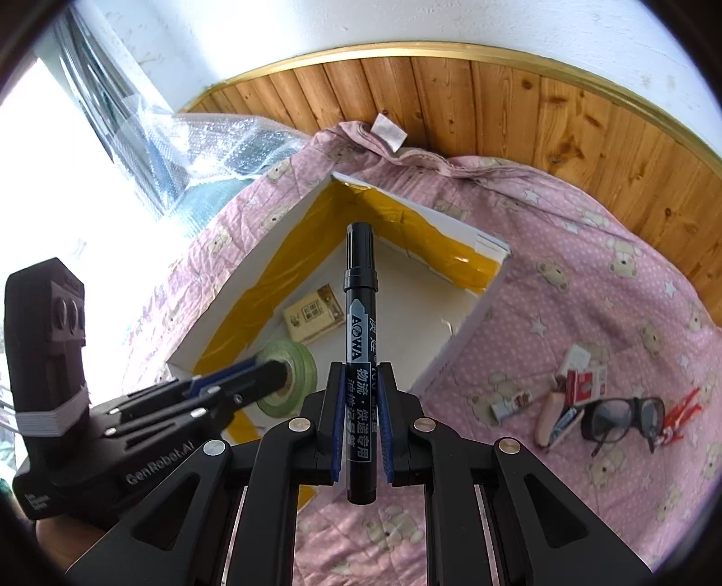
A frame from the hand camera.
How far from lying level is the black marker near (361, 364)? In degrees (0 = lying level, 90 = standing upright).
10°.
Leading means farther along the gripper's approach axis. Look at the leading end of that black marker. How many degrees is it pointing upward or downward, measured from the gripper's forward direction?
57° up.
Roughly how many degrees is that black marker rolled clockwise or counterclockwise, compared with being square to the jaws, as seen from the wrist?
0°.
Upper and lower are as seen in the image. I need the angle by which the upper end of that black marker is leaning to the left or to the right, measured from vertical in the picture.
0°.
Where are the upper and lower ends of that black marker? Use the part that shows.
(361, 222) and (360, 504)
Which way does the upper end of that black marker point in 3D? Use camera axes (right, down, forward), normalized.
[0.00, -0.95, 0.33]
